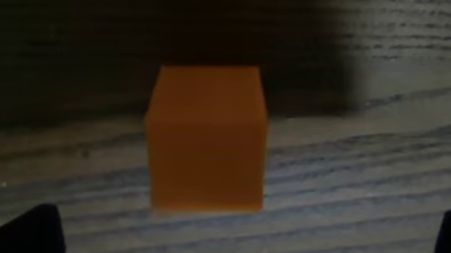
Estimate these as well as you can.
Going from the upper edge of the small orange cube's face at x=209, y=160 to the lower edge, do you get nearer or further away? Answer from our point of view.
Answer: Further away
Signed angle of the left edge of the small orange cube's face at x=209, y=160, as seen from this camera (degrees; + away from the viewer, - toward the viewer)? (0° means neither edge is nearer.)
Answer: 3
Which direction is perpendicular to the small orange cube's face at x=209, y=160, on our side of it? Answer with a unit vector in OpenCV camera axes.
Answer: (-0.01, 0.46, -0.89)
